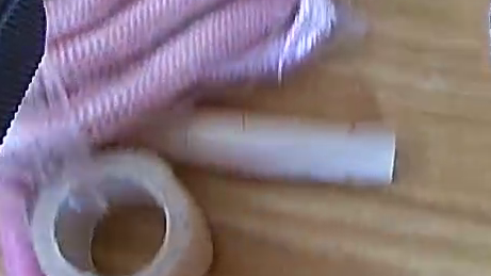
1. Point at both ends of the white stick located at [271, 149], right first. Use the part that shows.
[396, 161] and [146, 130]
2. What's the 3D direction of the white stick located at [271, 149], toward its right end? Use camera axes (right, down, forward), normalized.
x=0.98, y=0.14, z=-0.18
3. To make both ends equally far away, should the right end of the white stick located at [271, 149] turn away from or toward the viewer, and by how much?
turn it away from the viewer by 8 deg
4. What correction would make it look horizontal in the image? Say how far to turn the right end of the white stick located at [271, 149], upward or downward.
turn it up by 7 deg
